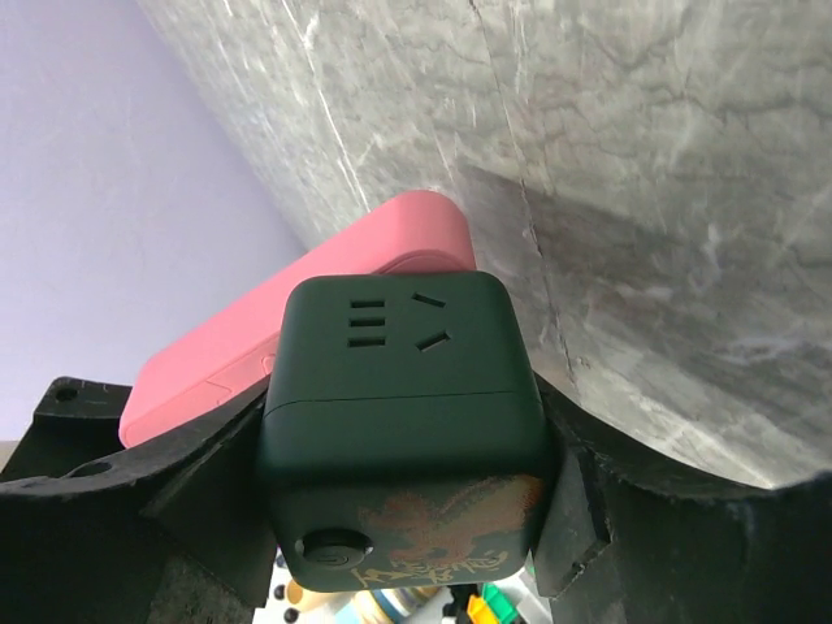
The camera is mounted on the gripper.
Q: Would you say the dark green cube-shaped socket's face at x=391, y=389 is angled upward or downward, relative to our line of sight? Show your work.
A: Normal (right, down, forward): x=-0.04, y=-0.67, z=-0.74
Result: upward
